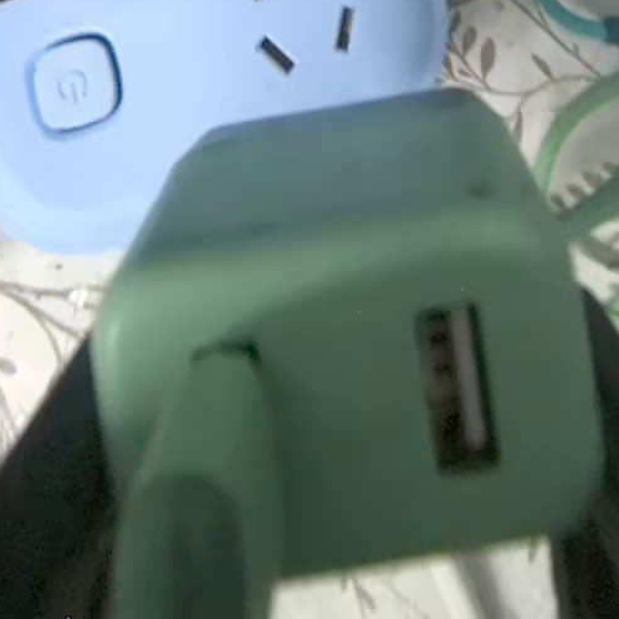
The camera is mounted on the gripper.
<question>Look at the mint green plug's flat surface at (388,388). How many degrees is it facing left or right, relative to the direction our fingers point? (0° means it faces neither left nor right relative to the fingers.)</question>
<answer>2 degrees right</answer>
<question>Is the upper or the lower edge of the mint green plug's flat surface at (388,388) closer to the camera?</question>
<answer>the upper edge</answer>
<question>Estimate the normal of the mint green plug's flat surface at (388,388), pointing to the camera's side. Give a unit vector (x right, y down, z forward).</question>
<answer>[-0.01, 0.45, -0.89]</answer>
